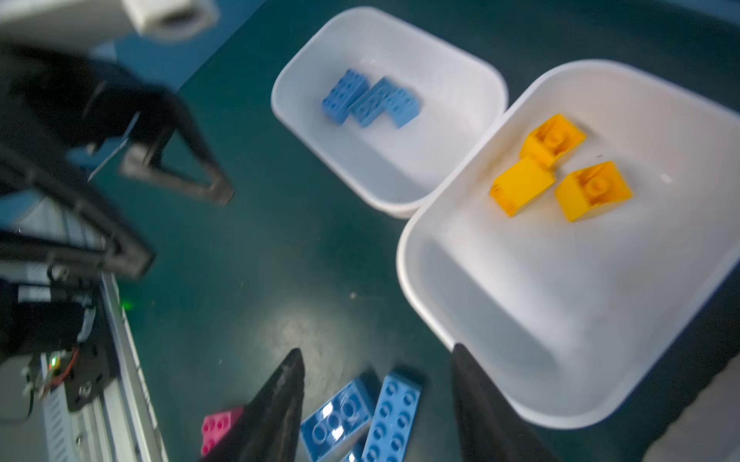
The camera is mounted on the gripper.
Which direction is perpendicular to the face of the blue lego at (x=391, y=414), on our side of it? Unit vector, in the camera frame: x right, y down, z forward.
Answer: x=-0.26, y=-0.23, z=-0.94
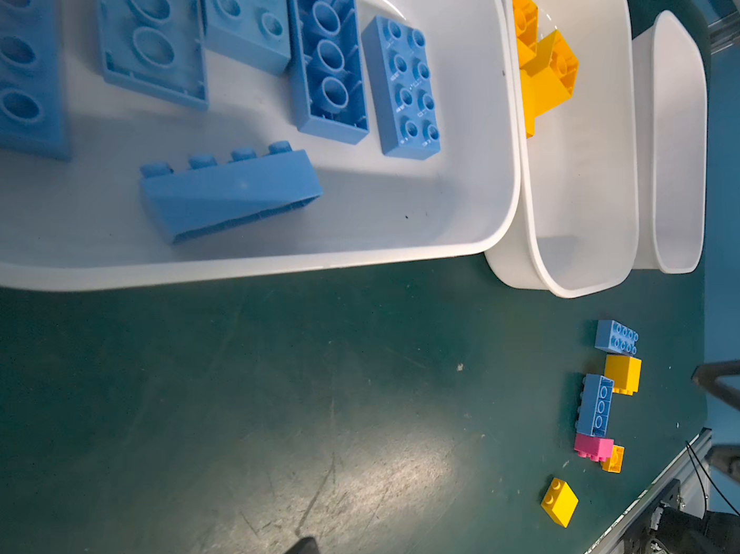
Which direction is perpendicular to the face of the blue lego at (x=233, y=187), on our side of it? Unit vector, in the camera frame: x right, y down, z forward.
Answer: x=0.43, y=-0.04, z=-0.90
